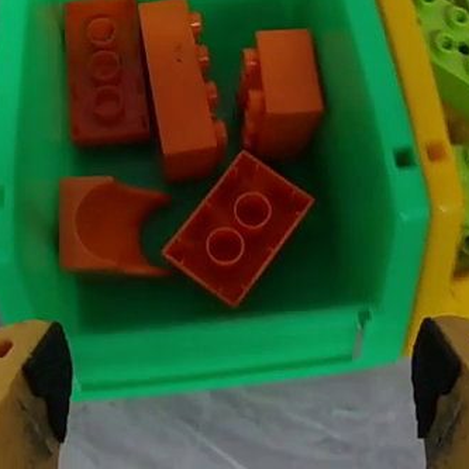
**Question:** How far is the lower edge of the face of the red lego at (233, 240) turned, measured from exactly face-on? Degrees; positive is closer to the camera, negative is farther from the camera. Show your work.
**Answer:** Normal (right, down, forward): (-0.01, -0.11, -0.99)
Result: 6

